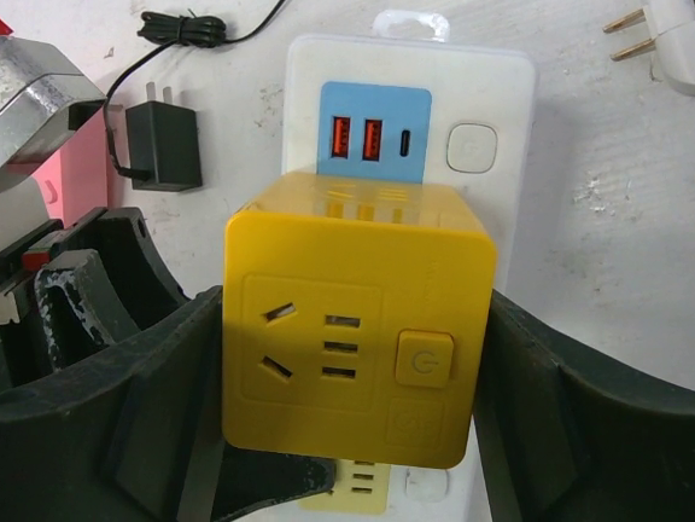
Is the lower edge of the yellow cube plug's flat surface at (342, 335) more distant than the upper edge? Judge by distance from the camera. yep
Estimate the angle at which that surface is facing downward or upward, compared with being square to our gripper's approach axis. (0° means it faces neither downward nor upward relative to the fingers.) up by 37°
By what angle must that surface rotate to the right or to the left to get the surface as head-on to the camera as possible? turn it right by 7°
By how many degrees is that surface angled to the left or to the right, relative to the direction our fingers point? left by 7°
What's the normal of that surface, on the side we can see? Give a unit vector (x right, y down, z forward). x=-0.11, y=0.28, z=-0.96
